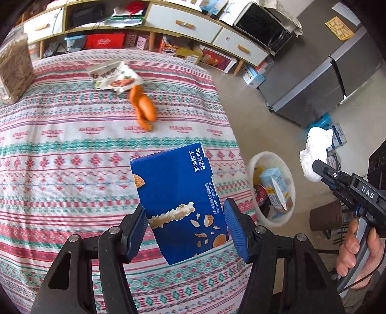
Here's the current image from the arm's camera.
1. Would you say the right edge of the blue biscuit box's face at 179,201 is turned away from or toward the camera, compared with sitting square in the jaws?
away
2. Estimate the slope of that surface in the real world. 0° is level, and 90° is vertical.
20 degrees
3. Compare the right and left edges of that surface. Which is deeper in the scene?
right
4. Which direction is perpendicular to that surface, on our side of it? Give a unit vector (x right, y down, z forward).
(0.28, -0.10, -0.96)
